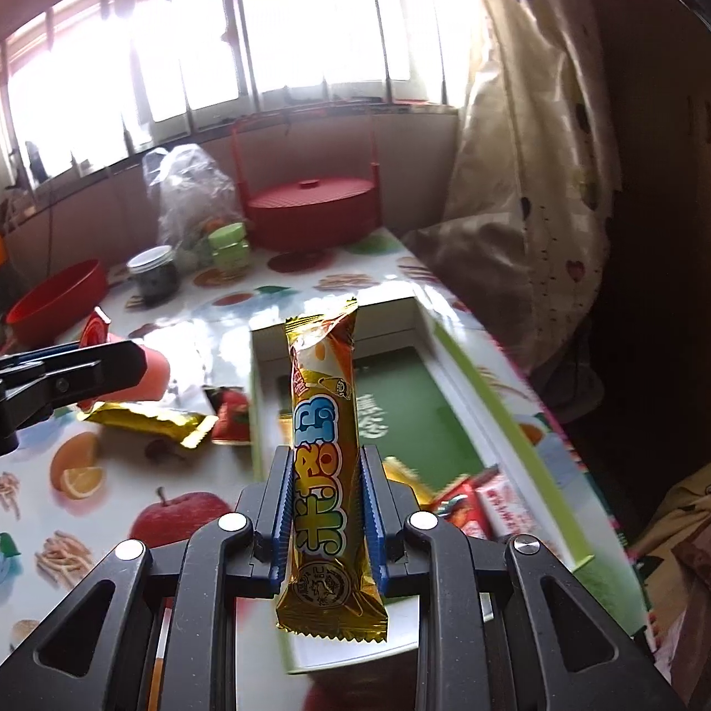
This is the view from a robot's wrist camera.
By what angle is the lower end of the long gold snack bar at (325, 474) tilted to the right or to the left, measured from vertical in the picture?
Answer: 2° to the right
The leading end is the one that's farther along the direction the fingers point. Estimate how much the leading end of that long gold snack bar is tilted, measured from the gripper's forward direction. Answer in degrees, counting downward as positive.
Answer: -43
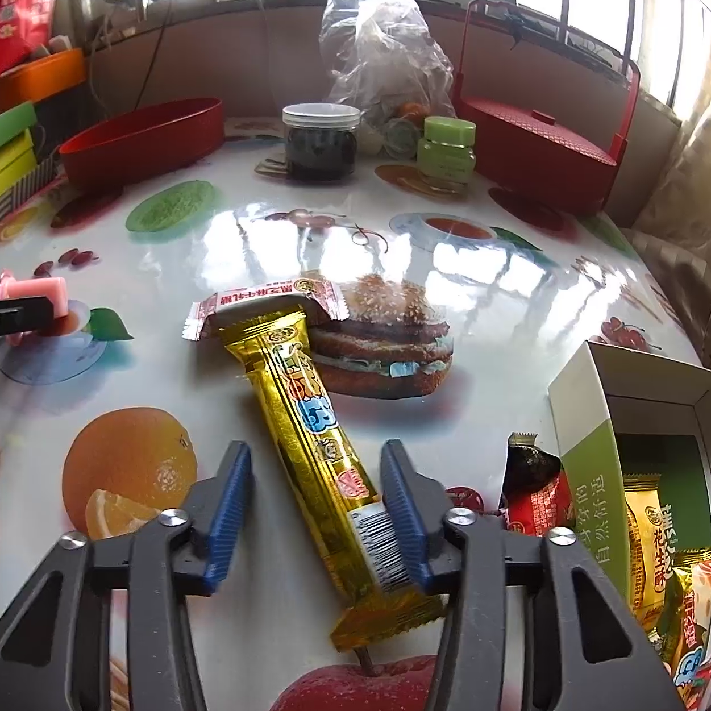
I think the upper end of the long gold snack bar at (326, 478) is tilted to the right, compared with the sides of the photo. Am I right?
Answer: nope
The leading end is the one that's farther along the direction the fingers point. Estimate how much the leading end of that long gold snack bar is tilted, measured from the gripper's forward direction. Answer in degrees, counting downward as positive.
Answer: -39
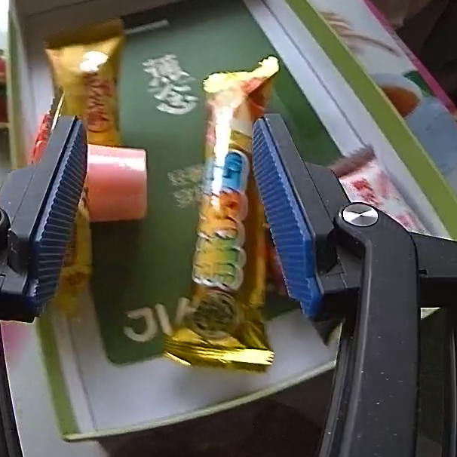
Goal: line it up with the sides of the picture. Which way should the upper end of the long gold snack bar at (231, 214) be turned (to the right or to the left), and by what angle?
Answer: turn it 2° to the left
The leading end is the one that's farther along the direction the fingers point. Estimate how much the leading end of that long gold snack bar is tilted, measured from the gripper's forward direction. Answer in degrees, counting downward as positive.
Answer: -27
